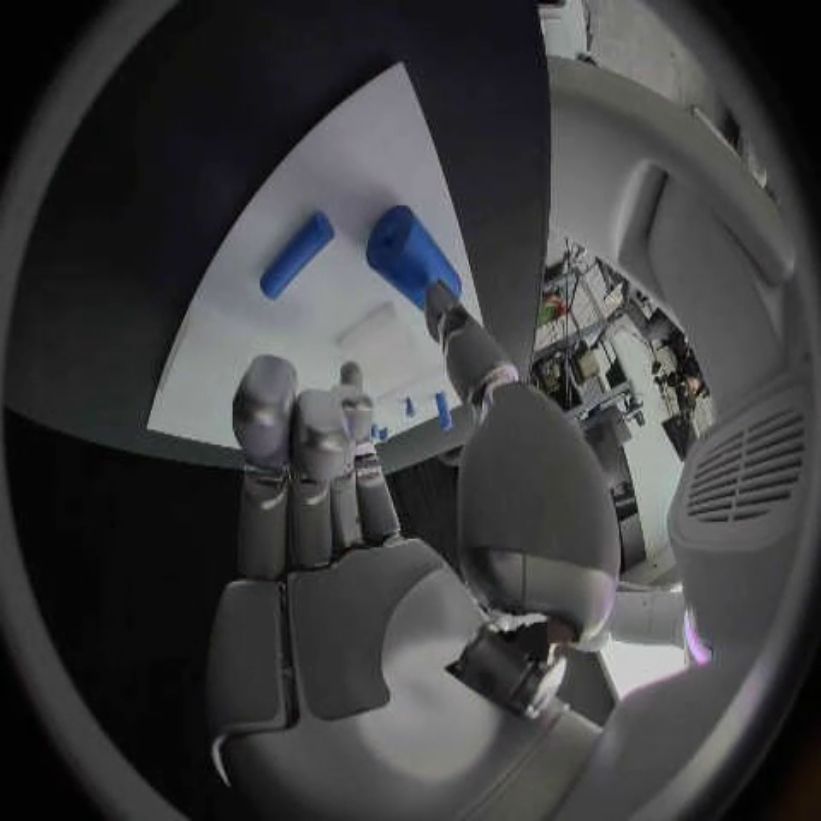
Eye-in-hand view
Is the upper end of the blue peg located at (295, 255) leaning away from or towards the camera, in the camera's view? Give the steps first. Ends: upper (328, 220); lower (263, 293)
Axis, lower to upper (right, down, forward): x=0.87, y=-0.36, z=-0.34
Result: towards the camera
